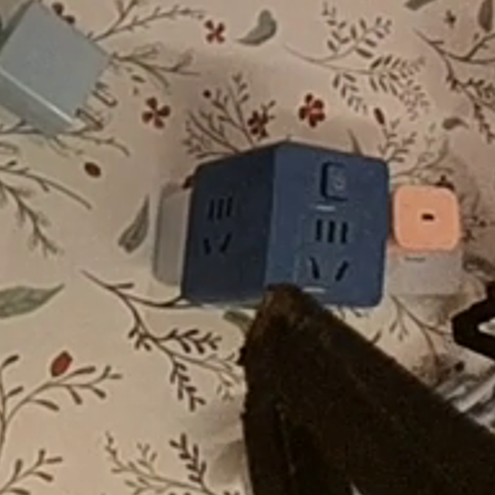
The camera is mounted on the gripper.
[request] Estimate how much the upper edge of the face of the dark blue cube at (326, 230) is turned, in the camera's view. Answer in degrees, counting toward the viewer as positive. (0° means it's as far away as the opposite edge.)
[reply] -6
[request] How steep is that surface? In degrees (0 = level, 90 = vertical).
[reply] 2°
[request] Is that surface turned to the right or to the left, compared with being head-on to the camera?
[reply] right
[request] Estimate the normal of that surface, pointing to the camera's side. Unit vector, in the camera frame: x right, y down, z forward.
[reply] [0.56, -0.06, -0.83]
